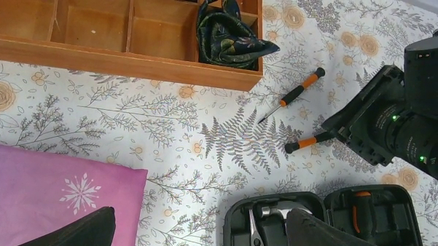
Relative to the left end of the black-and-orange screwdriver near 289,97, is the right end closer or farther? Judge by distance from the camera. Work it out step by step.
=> Ends: right 324,69; left 258,123
Axis, left to right (right, down, forward): (0.75, -0.58, 0.33)
Result: Farther.
